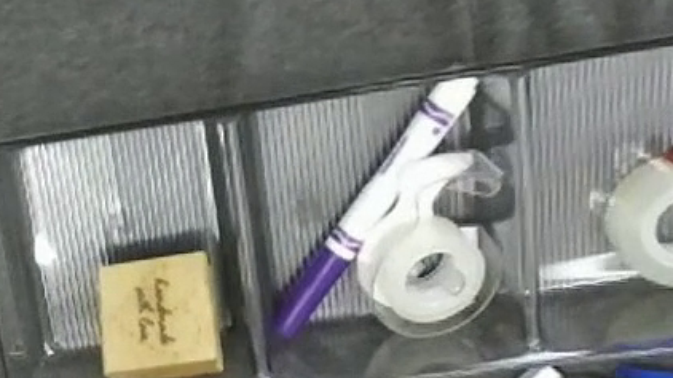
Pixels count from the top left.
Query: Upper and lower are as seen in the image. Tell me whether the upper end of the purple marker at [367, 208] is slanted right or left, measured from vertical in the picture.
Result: Right.
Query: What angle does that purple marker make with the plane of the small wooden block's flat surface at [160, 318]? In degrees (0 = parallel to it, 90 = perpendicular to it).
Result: 23 deg.
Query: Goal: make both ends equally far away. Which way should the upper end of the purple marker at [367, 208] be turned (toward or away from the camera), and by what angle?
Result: Turn it away from the camera by 7 deg.
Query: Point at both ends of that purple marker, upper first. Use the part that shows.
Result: [467, 72] and [274, 336]
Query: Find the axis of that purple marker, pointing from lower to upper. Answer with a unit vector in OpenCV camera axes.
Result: [0.56, -0.82, -0.12]
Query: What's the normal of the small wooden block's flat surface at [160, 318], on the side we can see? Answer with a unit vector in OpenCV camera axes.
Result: [-0.03, -0.37, -0.93]
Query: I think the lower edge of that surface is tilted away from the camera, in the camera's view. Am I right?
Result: No.
